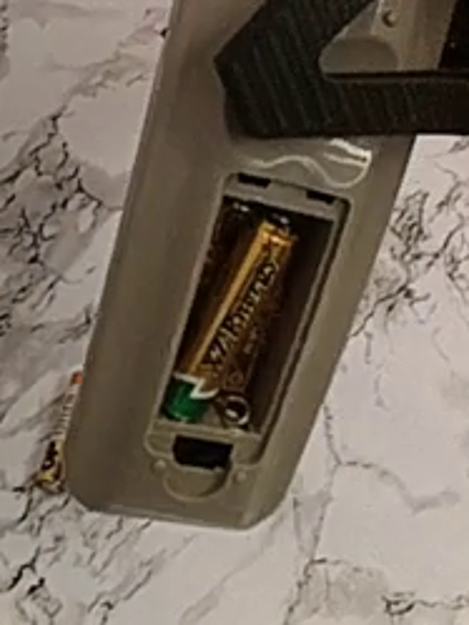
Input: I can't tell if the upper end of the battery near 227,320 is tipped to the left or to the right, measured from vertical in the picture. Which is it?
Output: right
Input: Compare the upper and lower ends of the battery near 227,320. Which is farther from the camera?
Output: lower
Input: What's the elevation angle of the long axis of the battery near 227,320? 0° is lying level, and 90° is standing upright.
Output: 53°
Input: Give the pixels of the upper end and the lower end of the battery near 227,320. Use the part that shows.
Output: 277,220 and 174,420
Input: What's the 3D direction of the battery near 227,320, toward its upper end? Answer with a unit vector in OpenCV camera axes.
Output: x=0.44, y=-0.85, z=-0.29
